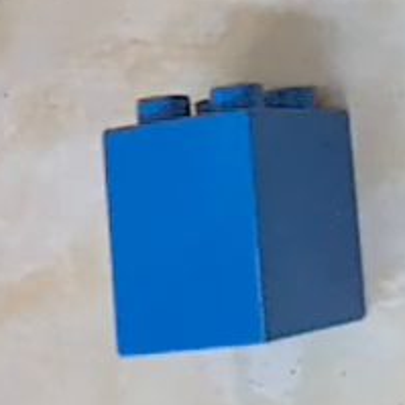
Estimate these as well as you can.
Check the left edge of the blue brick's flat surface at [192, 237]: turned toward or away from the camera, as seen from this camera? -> away
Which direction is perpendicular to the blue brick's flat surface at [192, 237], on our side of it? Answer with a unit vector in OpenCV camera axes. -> x=-0.61, y=0.03, z=-0.79
